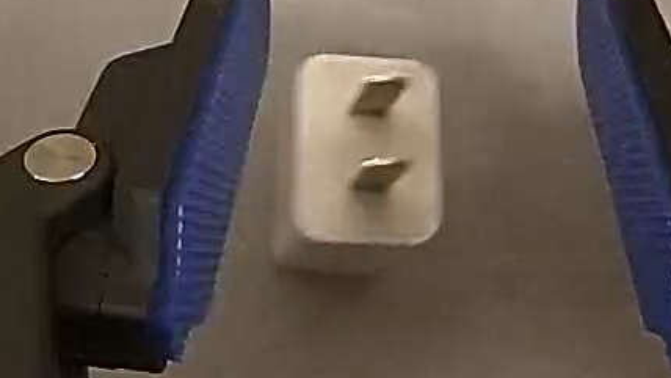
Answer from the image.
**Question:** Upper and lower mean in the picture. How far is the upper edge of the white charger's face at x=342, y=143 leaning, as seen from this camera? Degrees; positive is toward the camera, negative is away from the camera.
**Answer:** -5

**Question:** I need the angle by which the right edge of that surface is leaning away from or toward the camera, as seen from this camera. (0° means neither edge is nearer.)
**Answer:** 5° away

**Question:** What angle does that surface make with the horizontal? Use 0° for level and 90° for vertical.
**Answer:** 11°

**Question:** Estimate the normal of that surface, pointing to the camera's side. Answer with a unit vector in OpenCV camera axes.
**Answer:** x=0.08, y=-0.04, z=-1.00

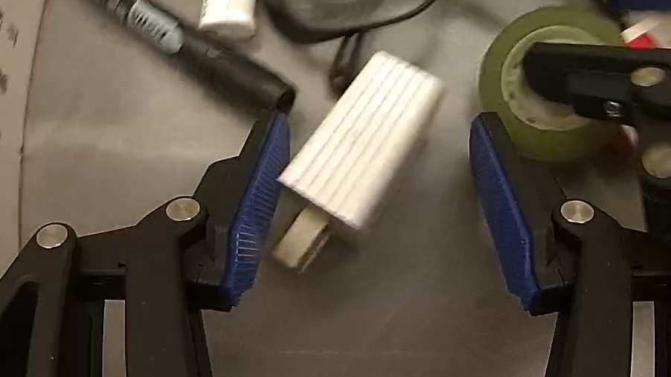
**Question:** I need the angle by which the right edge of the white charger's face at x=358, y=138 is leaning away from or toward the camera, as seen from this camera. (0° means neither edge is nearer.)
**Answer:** 1° toward

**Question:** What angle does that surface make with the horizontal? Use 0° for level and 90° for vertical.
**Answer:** 1°

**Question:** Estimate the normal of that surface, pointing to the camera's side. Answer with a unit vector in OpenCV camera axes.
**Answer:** x=-0.06, y=-0.30, z=-0.95

